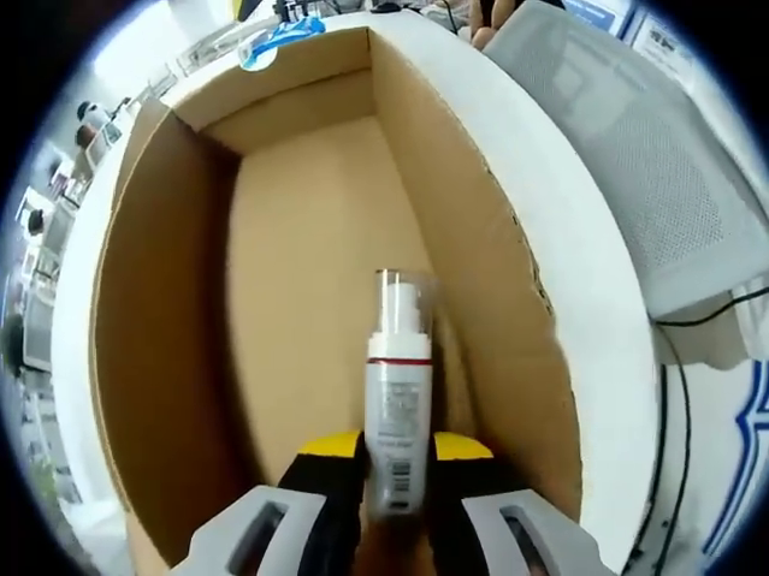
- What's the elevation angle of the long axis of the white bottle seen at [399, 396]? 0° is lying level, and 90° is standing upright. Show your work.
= Ends: lower [395, 521]; upper [403, 270]
Axis, upper to lower (right, down, forward): (-0.05, 0.94, -0.35)
Up: (-0.05, -0.28, -0.96)
Result: 4 degrees
